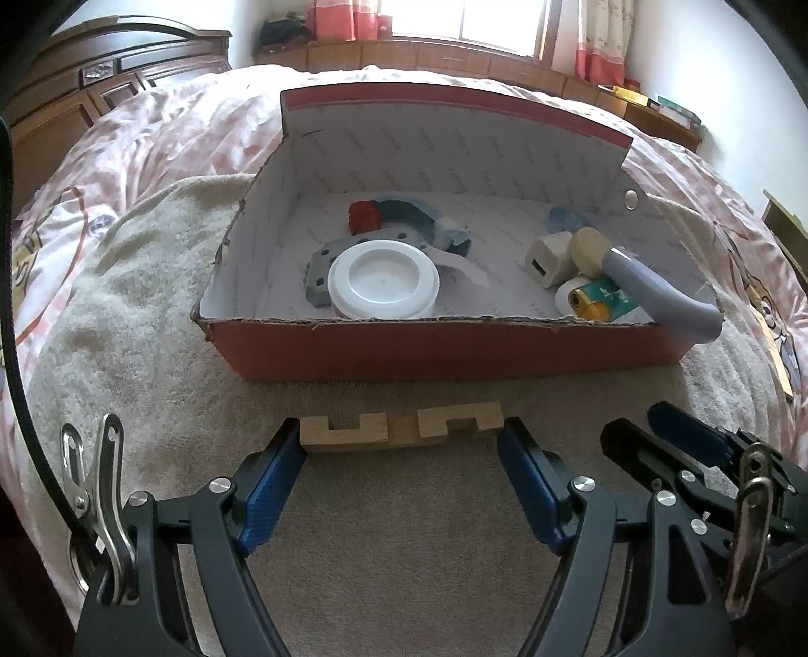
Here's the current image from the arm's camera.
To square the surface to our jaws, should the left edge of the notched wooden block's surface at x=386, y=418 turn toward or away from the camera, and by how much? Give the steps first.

Normal (right, down, forward): (0.02, -0.62, -0.78)
Line between the fingertips: (1.00, 0.01, 0.01)
Result: turn it away from the camera by 1°

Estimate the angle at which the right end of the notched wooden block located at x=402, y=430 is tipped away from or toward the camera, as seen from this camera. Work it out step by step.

Ends: right x=503, y=412; left x=300, y=441
Axis, left to right (right, down, forward): (0.99, -0.11, 0.13)
Result: away by 5°

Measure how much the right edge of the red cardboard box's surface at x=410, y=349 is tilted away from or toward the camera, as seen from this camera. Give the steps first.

Normal (right, down, forward): (0.03, 0.84, -0.55)
Result: away by 5°

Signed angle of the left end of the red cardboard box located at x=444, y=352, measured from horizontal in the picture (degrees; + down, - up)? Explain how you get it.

Ends: left x=194, y=353; right x=691, y=346
Result: 1

